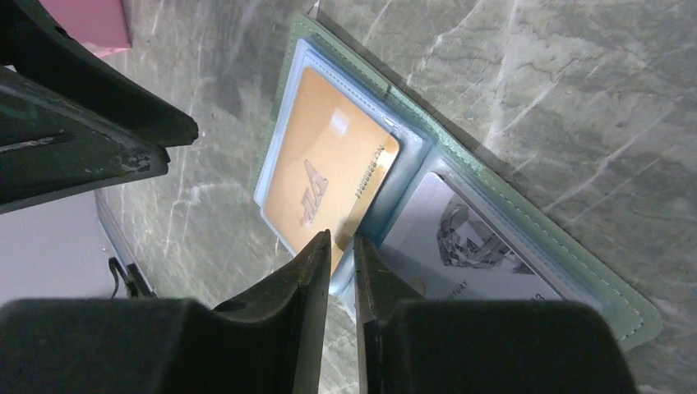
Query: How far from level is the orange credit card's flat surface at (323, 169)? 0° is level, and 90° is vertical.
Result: 1 degree
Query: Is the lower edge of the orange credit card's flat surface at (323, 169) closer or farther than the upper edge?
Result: farther
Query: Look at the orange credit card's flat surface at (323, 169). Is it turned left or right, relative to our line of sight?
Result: left
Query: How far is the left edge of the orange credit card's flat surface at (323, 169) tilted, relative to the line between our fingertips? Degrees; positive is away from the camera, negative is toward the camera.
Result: 43
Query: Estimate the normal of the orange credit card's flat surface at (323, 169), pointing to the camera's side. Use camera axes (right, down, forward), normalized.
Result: (-0.70, 0.23, -0.67)
